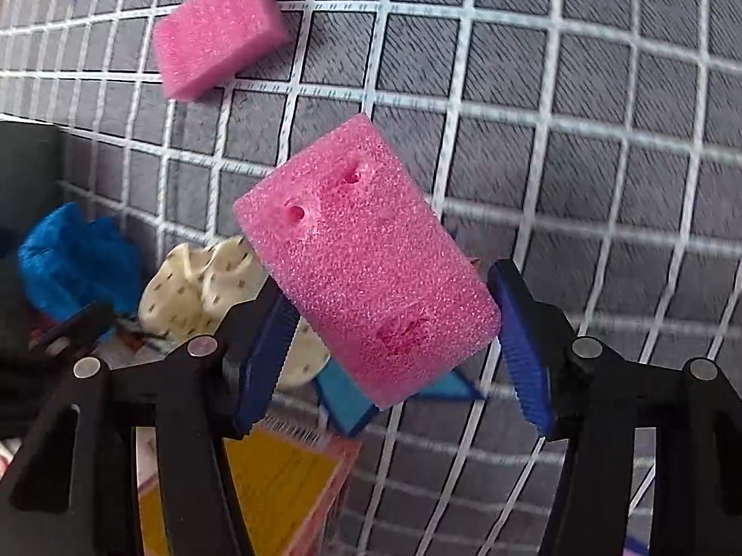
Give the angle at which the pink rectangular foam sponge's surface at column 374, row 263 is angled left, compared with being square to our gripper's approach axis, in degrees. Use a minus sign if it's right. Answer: -1
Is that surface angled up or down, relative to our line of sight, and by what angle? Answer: 8° down
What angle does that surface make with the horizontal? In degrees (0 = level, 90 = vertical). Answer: 16°
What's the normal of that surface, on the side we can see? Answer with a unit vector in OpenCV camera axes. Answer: [-0.05, 0.17, -0.98]
